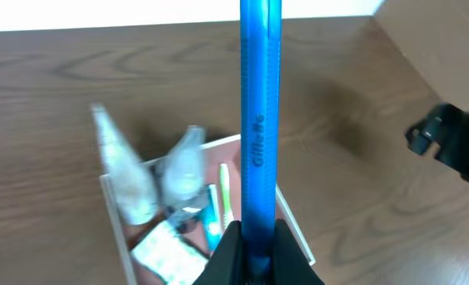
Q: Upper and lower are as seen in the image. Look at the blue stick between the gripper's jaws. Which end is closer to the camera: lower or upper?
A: Upper
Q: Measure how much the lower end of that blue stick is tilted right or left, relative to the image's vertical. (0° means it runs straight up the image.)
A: Left by 1°
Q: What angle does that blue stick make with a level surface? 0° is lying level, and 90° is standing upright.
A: 42°
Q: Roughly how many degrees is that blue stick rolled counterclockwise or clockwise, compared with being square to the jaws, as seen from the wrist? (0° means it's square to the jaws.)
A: 0°
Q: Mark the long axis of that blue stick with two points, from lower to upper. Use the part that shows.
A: (258, 276) and (261, 0)
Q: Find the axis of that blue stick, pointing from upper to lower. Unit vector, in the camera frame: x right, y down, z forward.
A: [0.01, 0.97, 0.25]
